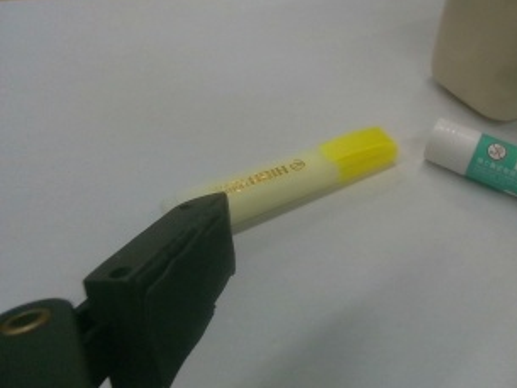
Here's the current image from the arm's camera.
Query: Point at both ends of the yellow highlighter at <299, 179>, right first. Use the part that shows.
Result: <395, 139> and <196, 221>
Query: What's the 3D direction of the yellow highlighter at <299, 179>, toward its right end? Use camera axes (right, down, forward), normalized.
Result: (0.91, -0.39, 0.18)
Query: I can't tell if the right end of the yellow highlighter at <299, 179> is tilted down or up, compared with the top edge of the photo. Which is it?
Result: up
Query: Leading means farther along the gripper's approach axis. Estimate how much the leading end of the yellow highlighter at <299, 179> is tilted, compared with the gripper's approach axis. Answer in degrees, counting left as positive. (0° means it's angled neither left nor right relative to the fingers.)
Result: -58
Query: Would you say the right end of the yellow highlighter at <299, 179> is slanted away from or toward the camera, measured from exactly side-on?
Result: away from the camera
